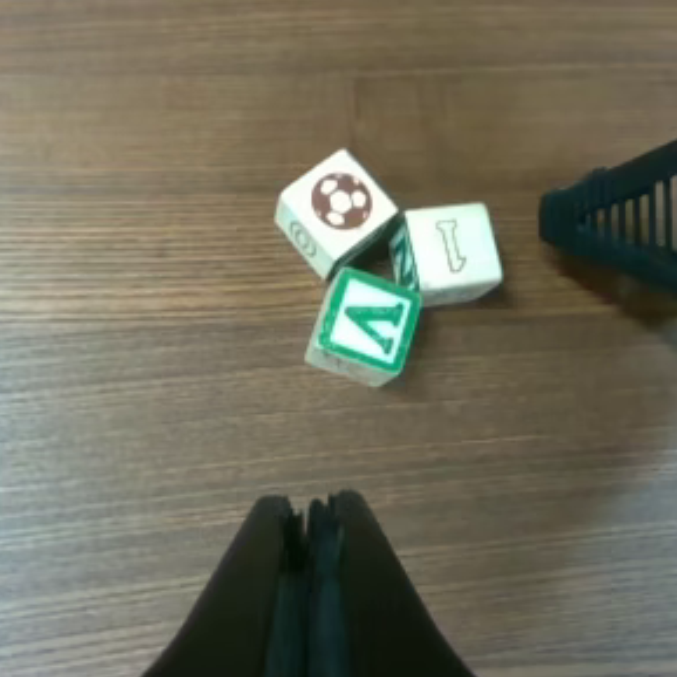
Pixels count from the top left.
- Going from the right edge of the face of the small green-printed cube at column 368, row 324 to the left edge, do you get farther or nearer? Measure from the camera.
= Nearer
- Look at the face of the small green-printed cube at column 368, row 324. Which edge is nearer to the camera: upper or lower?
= The lower edge
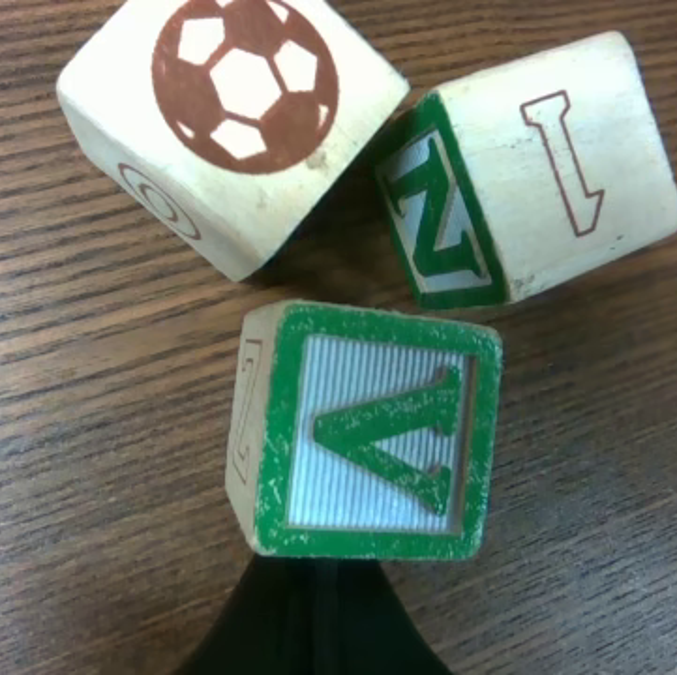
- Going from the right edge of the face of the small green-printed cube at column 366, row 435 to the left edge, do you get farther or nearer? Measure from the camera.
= Nearer
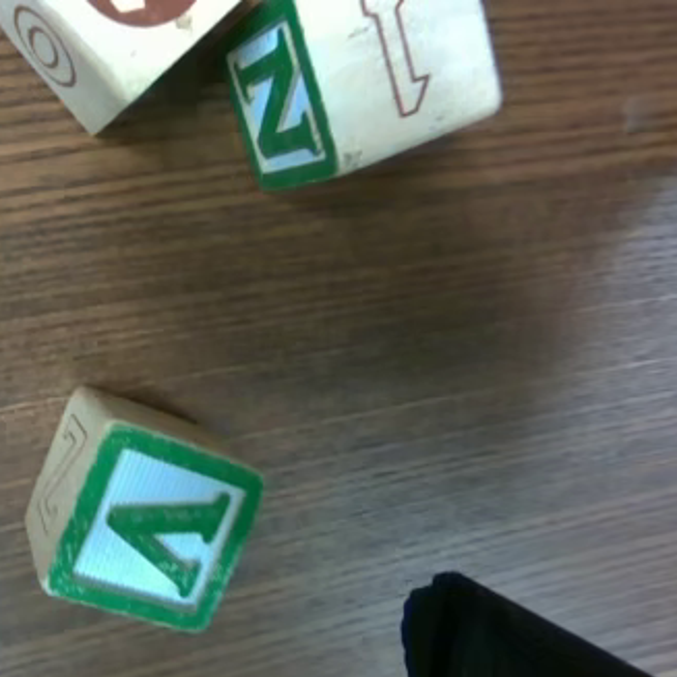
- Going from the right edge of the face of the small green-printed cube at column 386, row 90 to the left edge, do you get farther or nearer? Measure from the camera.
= Nearer
